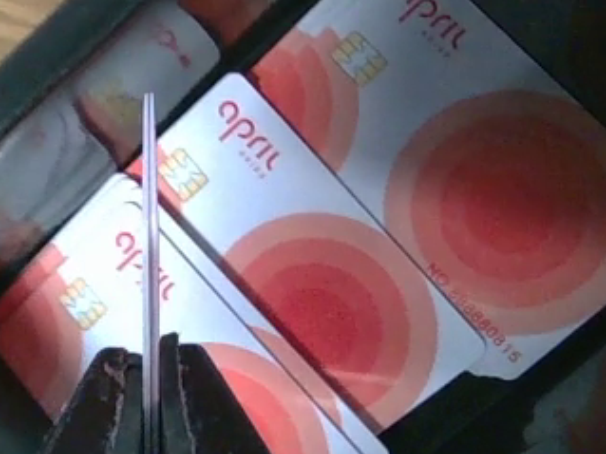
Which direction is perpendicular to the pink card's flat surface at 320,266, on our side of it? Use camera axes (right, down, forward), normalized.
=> [-0.07, 0.06, -1.00]
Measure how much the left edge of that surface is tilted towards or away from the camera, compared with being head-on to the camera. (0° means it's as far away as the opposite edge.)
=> 3 degrees away.
